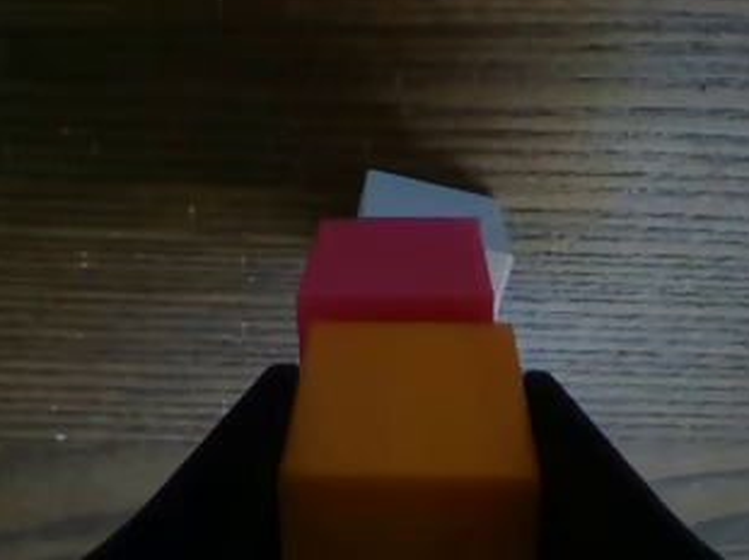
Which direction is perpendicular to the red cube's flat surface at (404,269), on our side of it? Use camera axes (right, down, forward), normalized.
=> (-0.05, -0.89, -0.45)
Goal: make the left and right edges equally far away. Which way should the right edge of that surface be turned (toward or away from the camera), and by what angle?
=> Turn it away from the camera by 5 degrees.
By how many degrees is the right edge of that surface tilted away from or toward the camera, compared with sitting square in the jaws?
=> Toward the camera by 2 degrees.
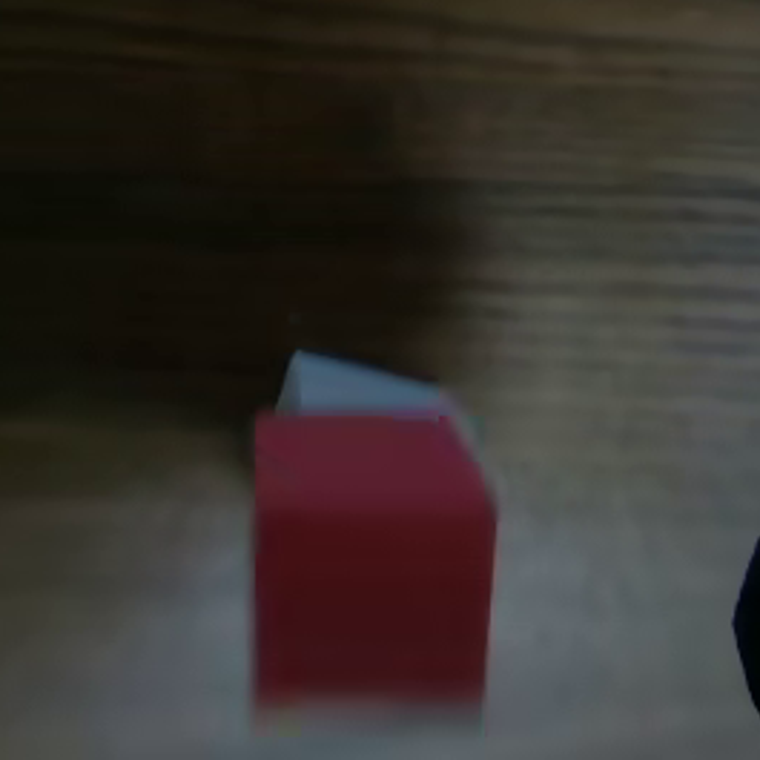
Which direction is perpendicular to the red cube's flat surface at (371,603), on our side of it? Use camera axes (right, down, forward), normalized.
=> (0.15, 0.22, -0.96)
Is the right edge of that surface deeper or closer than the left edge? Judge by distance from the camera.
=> Deeper.
